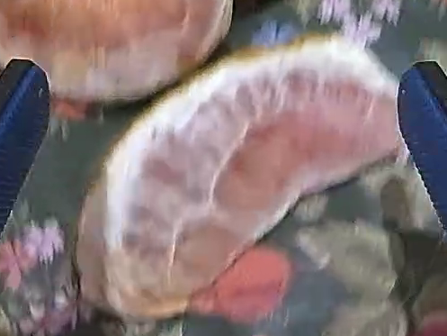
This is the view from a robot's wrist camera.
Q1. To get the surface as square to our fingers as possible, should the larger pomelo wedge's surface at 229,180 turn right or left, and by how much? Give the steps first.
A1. Normal (right, down, forward): x=0.23, y=-0.02, z=-0.97
Fingers: x=-0.01, y=-0.63, z=0.78
Result: Turn it left by 16 degrees.

